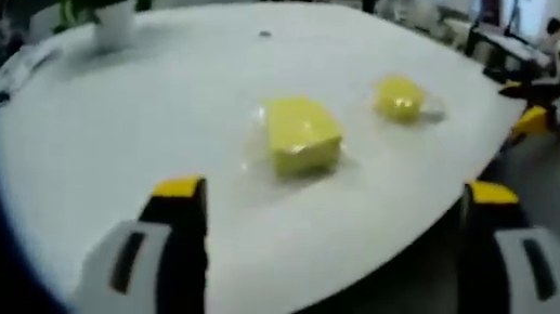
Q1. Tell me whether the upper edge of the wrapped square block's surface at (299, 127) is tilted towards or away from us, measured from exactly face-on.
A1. Away

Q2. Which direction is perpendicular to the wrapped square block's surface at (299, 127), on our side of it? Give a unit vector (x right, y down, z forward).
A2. (-0.01, -0.66, -0.75)

